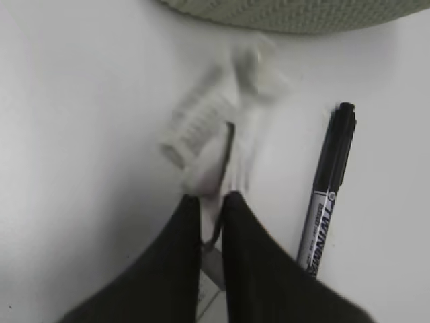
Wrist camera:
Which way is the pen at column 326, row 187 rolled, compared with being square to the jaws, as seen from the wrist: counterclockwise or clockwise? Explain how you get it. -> Ends: upper column 347, row 102; lower column 305, row 274
Axis, lower to upper (right, down, forward): [0.30, -0.94, 0.16]
Fingers: [-0.02, -0.45, 0.89]
Result: CW
